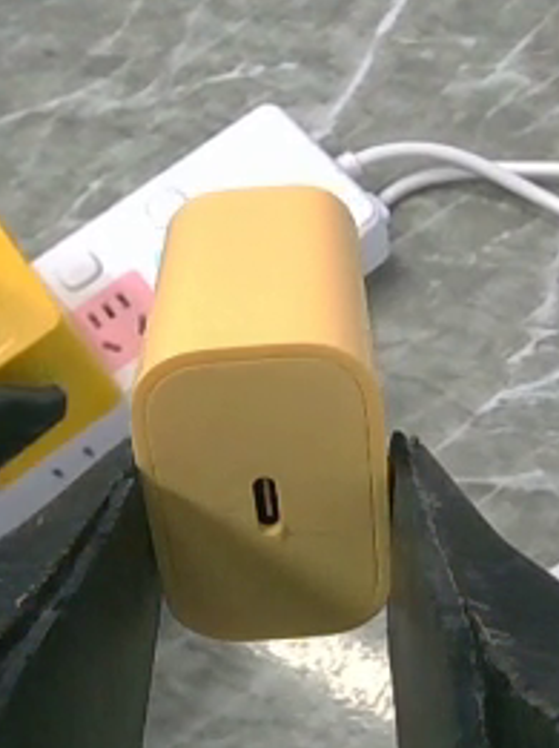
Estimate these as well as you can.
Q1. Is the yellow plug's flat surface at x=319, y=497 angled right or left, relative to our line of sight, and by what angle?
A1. 4° right

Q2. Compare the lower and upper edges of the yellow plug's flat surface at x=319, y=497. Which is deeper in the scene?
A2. Lower

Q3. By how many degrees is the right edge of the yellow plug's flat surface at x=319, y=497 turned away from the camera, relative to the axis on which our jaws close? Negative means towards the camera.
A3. 3

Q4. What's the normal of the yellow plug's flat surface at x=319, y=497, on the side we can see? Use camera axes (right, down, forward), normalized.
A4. (0.02, 0.52, -0.86)

